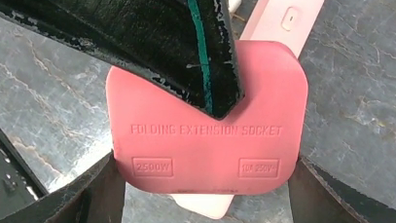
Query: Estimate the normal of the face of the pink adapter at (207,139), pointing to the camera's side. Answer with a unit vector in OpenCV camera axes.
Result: x=-0.02, y=0.42, z=-0.91
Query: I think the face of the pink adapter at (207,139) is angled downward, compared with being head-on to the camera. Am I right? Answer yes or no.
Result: yes
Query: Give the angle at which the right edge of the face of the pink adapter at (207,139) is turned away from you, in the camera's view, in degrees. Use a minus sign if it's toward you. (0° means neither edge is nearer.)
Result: 0
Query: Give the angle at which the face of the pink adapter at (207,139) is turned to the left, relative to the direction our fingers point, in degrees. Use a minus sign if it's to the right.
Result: -1
